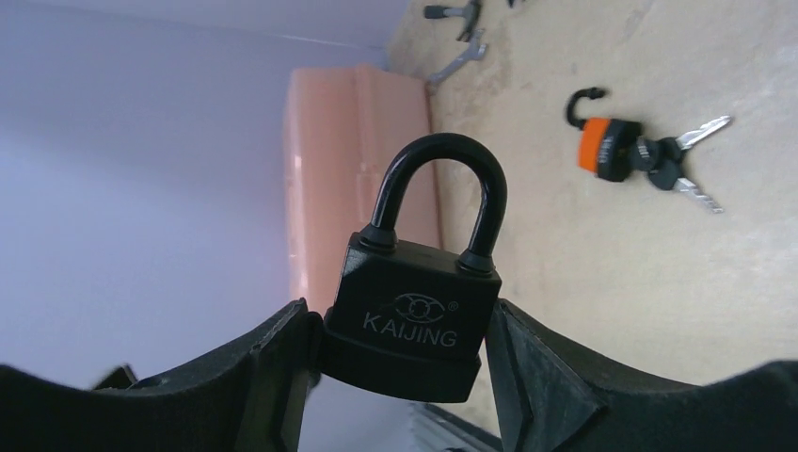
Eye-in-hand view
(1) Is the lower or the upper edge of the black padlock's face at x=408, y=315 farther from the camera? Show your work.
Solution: Normal (right, down, forward): [-0.02, 0.09, -1.00]
Result: lower
